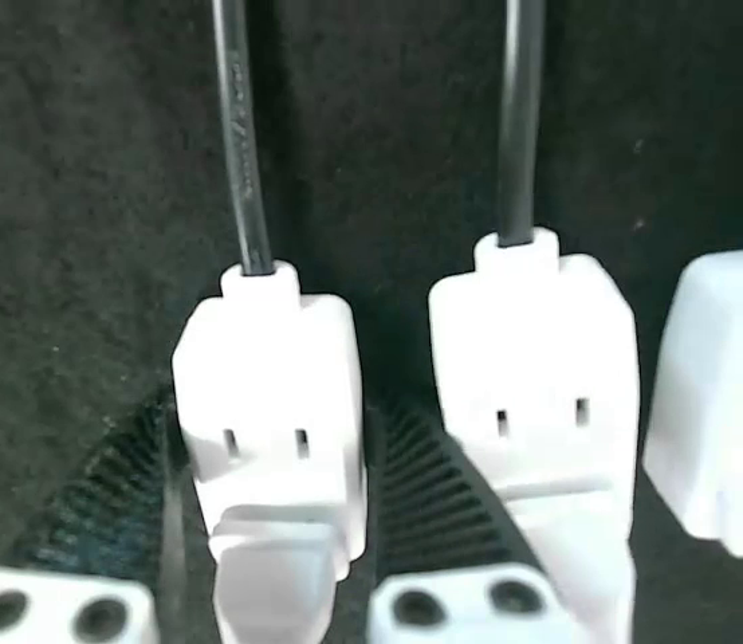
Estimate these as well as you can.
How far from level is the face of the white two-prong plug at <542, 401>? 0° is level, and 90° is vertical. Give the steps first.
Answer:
Normal (right, down, forward): [-0.04, 0.43, -0.90]
Up: [0.12, 0.56, -0.82]
Result: 13 degrees
